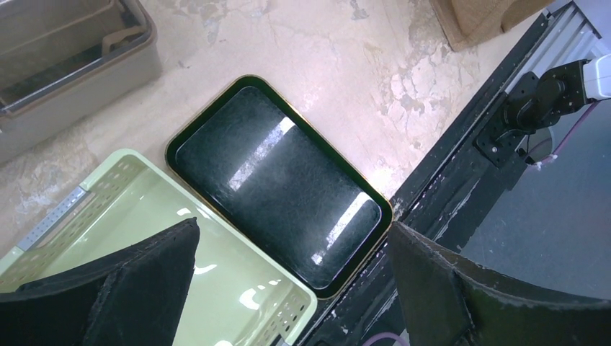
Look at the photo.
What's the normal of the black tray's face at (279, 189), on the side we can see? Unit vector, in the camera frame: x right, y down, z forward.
[0.22, -0.10, -0.97]
